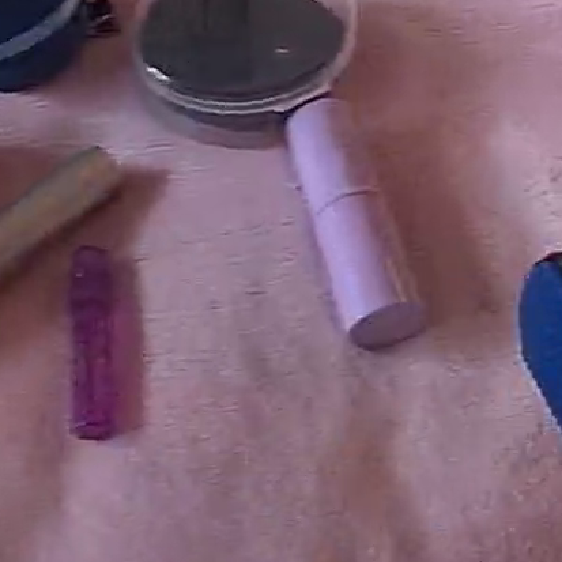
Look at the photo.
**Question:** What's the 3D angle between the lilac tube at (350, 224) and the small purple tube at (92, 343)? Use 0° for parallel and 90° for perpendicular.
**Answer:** 6 deg

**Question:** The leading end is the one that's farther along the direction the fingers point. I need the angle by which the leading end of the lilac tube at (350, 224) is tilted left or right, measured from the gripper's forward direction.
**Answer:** left by 11 deg

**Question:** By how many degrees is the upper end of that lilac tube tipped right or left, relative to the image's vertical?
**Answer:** left by 20 deg

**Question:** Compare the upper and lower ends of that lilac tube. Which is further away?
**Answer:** upper

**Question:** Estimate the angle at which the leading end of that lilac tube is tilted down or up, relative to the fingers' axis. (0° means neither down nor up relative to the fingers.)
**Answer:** up by 25 deg

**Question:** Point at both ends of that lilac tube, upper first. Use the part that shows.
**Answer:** (305, 105) and (394, 344)

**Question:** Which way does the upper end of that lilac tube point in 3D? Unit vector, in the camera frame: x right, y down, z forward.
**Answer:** [-0.24, -0.83, 0.51]

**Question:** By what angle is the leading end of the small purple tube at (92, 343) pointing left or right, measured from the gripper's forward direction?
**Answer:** left by 5 deg

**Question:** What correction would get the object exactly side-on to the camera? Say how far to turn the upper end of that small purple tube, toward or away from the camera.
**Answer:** turn it toward the camera by 31 deg

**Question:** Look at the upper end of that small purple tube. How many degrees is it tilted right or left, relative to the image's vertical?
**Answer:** left by 1 deg

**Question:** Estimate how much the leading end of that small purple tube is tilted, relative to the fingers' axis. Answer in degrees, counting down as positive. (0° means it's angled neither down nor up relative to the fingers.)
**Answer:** -23

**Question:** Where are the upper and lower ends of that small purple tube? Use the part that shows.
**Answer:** (91, 246) and (94, 440)

